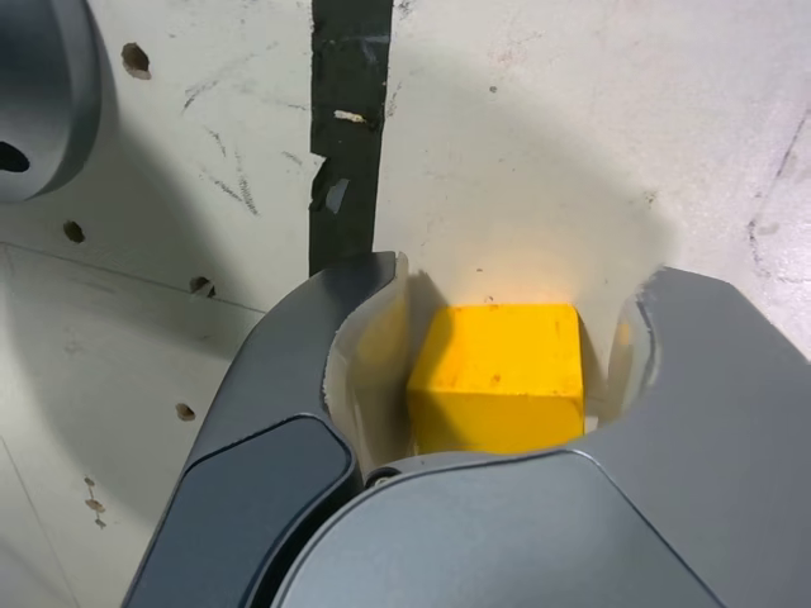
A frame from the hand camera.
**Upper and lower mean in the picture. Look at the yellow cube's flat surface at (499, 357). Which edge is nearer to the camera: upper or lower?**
the lower edge

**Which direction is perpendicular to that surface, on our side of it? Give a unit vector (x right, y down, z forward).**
(-0.17, -0.87, -0.47)

